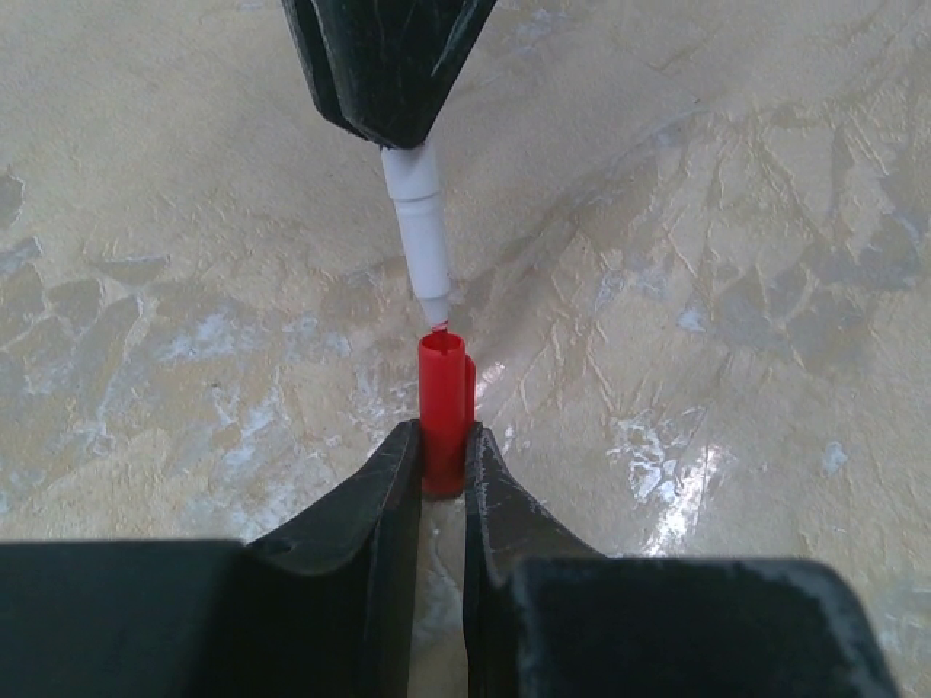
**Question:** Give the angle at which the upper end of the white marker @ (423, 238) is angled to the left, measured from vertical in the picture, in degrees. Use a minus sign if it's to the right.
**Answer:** 9

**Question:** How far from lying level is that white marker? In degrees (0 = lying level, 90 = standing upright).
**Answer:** 56 deg.

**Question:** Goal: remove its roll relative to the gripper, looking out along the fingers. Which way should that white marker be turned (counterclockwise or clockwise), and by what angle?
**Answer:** Turn it 7 deg clockwise.

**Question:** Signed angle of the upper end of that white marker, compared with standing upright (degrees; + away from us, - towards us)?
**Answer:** 34

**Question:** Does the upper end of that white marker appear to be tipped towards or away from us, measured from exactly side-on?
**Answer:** Towards us.

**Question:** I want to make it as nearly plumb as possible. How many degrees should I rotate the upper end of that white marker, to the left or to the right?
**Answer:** Turn it 1 deg to the right.

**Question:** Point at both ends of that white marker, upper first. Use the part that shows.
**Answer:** (408, 144) and (438, 327)

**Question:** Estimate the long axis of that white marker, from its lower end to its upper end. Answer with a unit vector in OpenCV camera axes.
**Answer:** (-0.11, -0.81, -0.57)

